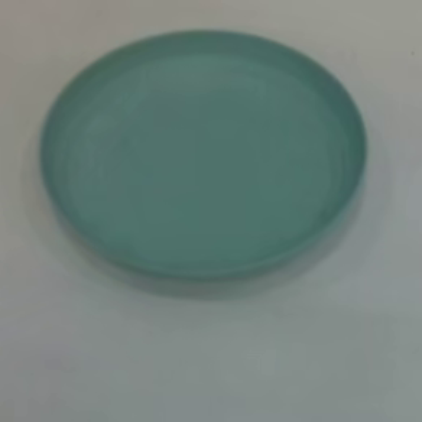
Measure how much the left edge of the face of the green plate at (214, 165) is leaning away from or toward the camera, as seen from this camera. 0 degrees.
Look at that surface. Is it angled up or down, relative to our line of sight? Up.
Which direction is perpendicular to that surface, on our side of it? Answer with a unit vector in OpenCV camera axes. (-0.01, -0.61, -0.80)
